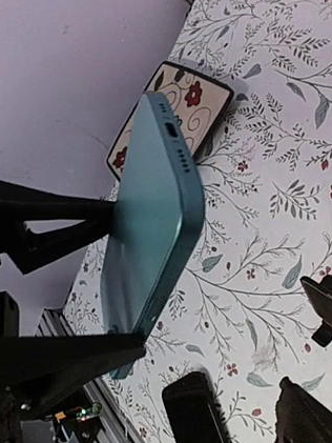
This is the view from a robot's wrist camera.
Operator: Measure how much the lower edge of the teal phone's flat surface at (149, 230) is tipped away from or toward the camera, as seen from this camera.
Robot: 2° toward
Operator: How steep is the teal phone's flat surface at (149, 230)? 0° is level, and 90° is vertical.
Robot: 25°
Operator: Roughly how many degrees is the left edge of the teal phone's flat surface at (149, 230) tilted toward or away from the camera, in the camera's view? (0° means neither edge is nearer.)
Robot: 73° away
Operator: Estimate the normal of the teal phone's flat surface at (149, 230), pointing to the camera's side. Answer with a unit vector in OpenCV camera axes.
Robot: x=-0.94, y=-0.02, z=-0.33
